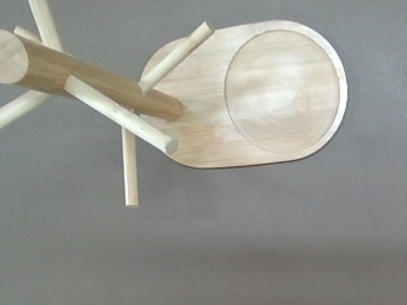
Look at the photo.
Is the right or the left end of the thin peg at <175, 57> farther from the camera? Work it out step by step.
Ends: left <140, 88>; right <211, 25>
Axis, right to left (right, down, forward): (-0.74, 0.58, 0.35)
Result: left
